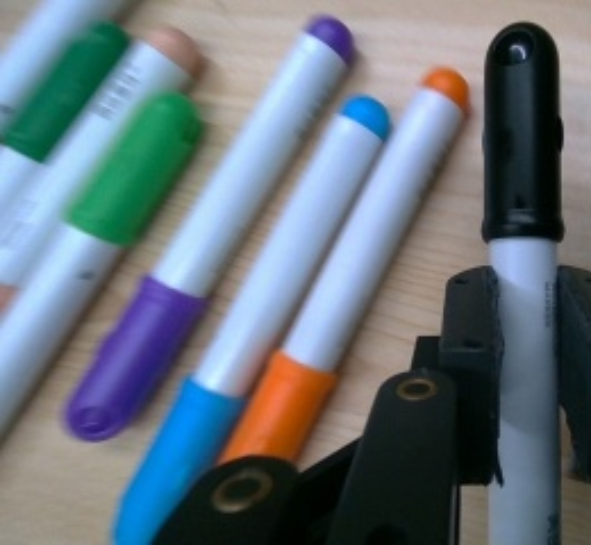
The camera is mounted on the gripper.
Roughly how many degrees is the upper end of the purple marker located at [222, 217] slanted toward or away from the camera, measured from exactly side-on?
toward the camera by 3°

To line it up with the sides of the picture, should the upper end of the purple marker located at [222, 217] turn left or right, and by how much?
turn it left by 32°

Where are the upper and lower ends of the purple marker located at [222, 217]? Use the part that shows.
[342, 23] and [86, 439]

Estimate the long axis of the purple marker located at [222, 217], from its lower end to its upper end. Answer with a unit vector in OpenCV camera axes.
(0.48, -0.87, -0.07)

